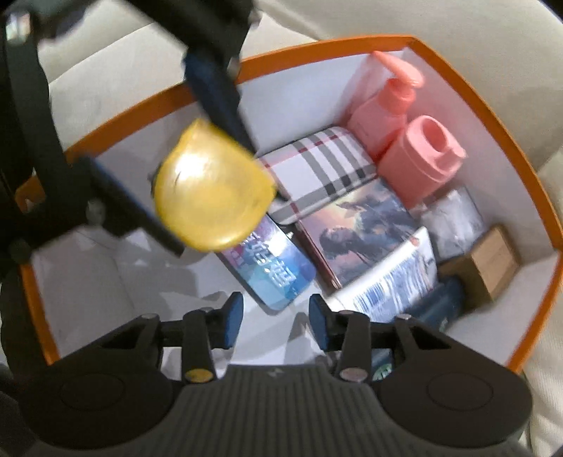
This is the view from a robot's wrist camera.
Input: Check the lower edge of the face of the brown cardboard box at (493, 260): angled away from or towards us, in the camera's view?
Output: Towards.
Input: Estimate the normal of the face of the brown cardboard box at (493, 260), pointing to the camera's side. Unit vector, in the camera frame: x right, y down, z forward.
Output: x=0.01, y=-0.31, z=-0.95
